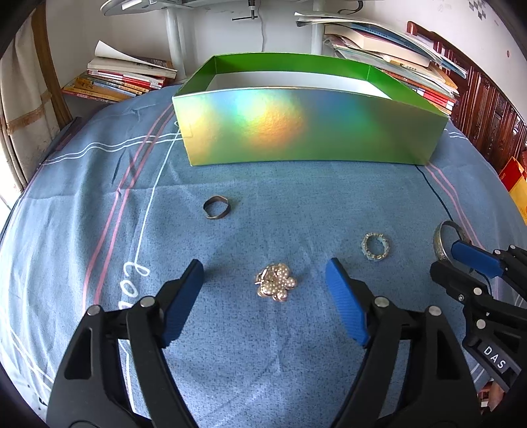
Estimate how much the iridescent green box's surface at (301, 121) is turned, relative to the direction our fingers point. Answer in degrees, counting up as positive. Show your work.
Normal (right, down, forward): [0.06, 0.81, -0.58]
Fingers: [-0.01, -0.29, 0.96]
Result: -38

